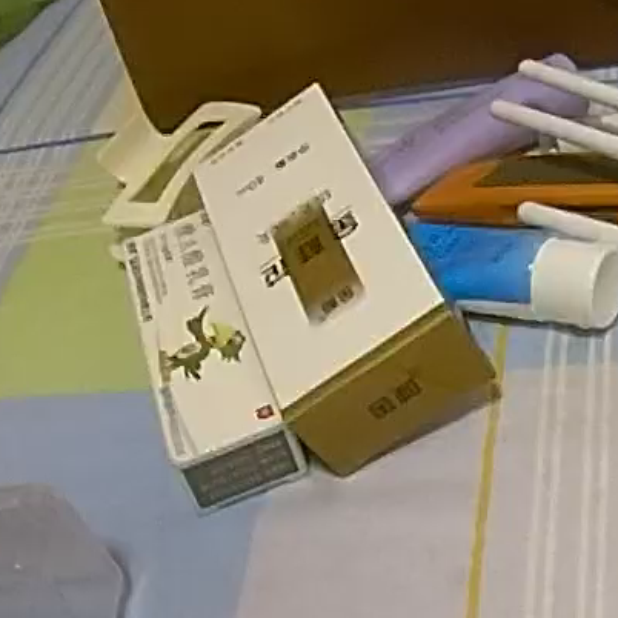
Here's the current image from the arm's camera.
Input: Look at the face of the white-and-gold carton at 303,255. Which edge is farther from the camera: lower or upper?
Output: The upper edge
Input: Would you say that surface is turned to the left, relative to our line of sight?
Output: Yes
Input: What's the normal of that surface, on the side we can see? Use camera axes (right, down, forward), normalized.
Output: [-0.51, -0.57, -0.64]
